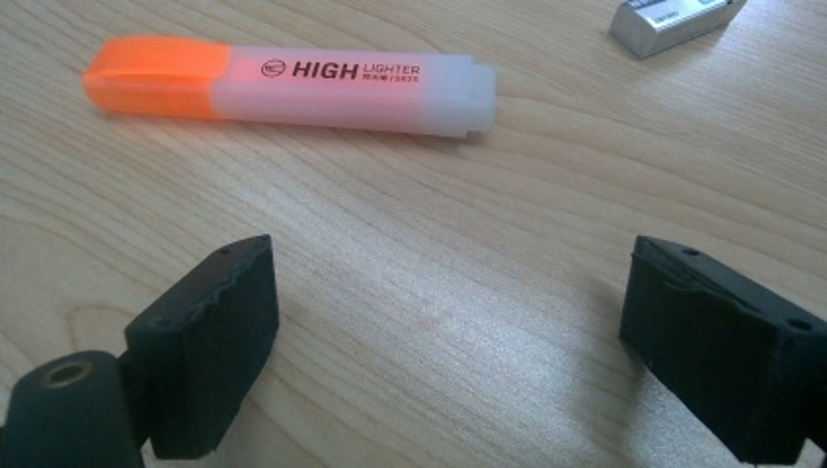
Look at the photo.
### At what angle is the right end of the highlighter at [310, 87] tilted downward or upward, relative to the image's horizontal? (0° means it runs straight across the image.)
4 degrees downward

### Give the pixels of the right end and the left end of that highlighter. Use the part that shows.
[495, 101] and [81, 72]

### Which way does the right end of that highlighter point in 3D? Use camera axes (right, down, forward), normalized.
(0.99, 0.09, -0.06)

